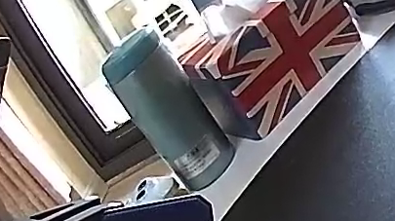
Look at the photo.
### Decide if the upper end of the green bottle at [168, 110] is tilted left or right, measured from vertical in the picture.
Left.

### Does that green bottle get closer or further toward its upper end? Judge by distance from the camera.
Closer.

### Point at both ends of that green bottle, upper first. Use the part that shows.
[122, 42] and [218, 177]

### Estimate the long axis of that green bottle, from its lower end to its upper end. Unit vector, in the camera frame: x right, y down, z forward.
(-0.59, -0.75, -0.30)

